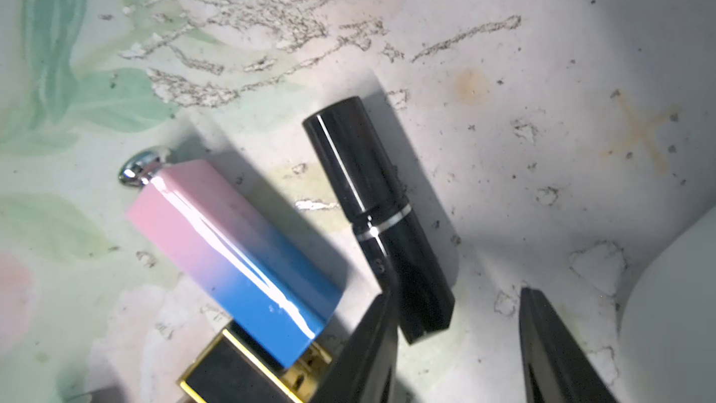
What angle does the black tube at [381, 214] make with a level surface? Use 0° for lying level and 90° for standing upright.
0 degrees

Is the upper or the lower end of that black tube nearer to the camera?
upper

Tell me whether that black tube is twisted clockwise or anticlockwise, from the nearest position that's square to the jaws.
anticlockwise

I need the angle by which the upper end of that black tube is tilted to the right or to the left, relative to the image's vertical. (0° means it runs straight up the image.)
left by 25 degrees

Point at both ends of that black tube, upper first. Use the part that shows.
[330, 105] and [438, 333]

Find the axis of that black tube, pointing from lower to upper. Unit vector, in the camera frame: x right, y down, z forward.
(-0.46, -0.88, -0.13)

